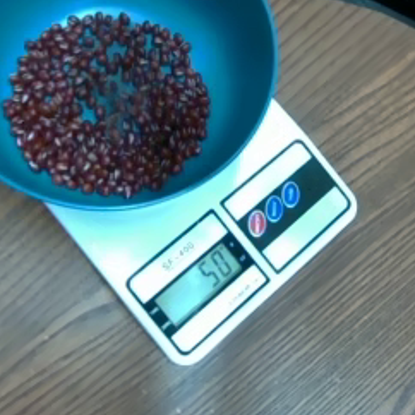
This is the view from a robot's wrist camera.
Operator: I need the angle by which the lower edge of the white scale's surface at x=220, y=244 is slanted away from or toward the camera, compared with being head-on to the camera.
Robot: Toward the camera by 3 degrees.
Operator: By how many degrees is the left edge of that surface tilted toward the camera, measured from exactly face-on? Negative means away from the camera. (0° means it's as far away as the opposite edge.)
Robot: 13
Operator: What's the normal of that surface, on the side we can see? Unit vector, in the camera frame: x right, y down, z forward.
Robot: x=0.20, y=-0.12, z=-0.97
